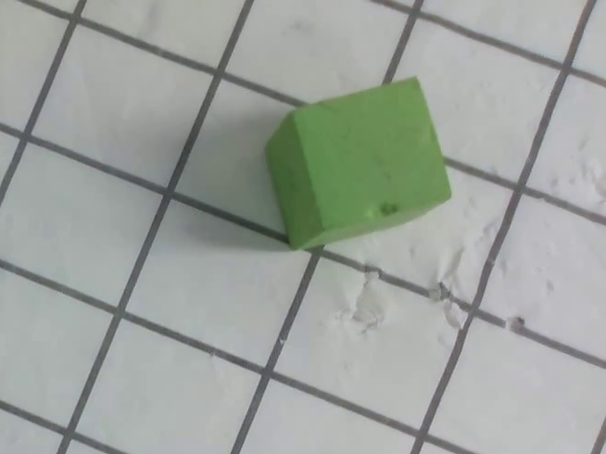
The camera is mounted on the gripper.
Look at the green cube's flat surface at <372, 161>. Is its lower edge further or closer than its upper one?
closer
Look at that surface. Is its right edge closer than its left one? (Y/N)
N
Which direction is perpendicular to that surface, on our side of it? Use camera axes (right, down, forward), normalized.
x=0.23, y=-0.20, z=-0.95
